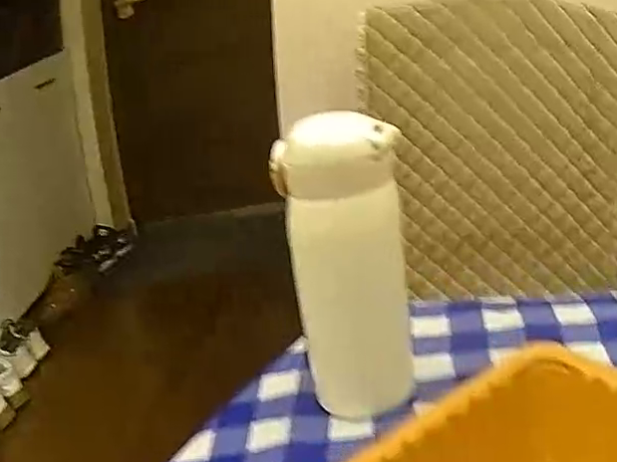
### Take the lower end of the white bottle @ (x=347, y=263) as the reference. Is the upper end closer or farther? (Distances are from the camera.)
closer

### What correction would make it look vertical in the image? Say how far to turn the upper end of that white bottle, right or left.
turn it right by 9 deg

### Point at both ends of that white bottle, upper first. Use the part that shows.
(x=328, y=111) and (x=374, y=416)

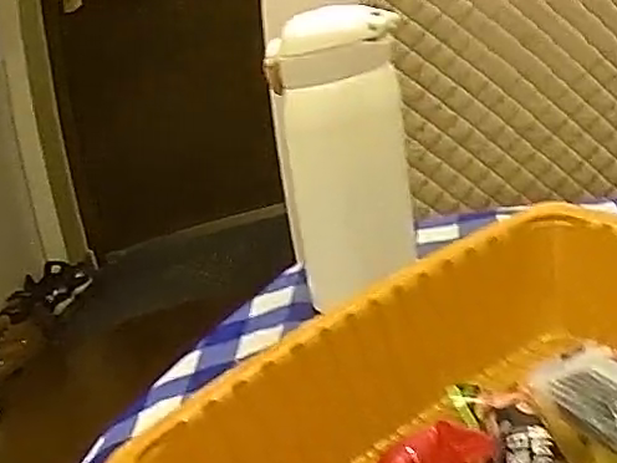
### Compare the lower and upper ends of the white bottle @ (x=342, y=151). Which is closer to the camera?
upper

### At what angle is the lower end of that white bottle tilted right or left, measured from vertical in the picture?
right by 7 deg

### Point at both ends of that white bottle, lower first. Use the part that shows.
(x=365, y=299) and (x=328, y=4)

